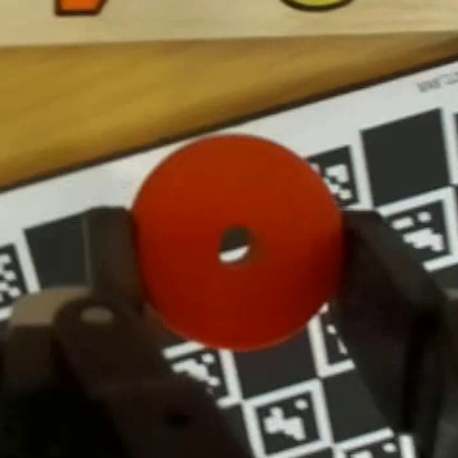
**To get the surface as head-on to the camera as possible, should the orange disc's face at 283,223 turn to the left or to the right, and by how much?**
turn it 14° left

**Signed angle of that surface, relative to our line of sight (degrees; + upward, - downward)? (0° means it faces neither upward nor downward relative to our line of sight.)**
-13

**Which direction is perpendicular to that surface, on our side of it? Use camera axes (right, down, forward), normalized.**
(0.18, 0.23, -0.96)

